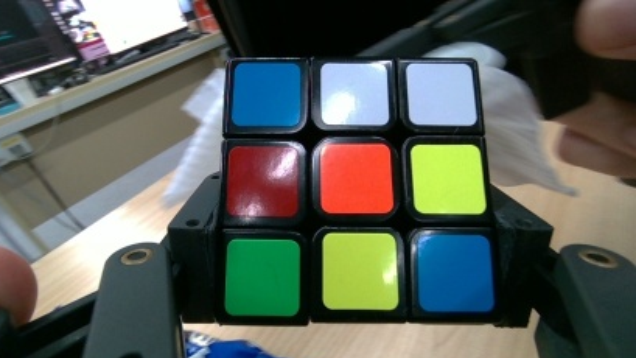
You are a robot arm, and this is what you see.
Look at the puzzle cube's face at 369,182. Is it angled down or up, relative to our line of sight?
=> up
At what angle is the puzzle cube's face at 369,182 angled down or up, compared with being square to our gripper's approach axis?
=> up by 28 degrees
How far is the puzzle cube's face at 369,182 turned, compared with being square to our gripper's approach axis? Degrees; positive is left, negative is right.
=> 2
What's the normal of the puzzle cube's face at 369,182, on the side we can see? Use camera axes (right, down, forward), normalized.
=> [0.00, -0.20, -0.98]
